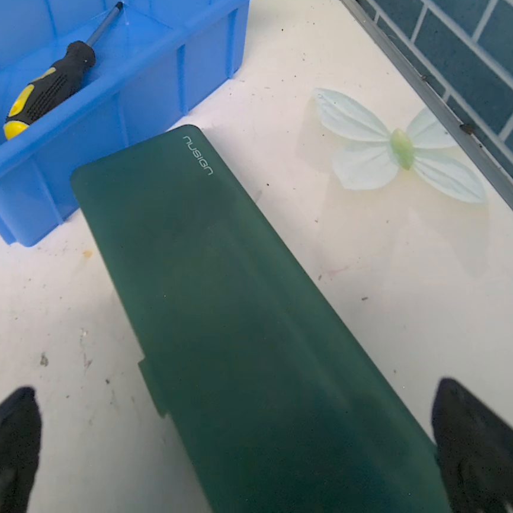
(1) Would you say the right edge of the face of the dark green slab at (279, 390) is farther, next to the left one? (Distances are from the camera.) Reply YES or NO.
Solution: YES
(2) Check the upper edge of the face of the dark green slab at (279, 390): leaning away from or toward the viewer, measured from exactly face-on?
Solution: Away.
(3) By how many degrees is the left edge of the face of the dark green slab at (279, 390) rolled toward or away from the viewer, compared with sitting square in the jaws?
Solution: 4° toward.
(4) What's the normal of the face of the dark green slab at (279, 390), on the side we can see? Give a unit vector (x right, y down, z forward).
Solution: (0.14, -0.50, -0.85)
